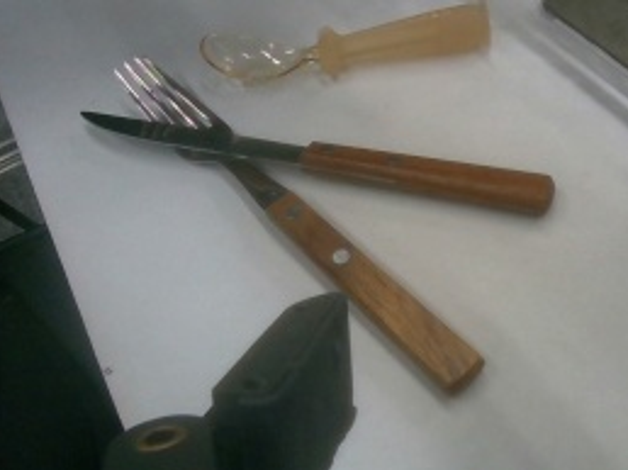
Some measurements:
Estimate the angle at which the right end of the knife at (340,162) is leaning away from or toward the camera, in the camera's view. Toward by 29 deg
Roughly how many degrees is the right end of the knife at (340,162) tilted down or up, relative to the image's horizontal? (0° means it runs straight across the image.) Down by 9 deg
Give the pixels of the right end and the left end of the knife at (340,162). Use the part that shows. (552,196) and (81,120)
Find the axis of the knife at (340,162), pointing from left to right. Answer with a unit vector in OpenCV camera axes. x=0.89, y=0.16, z=-0.43
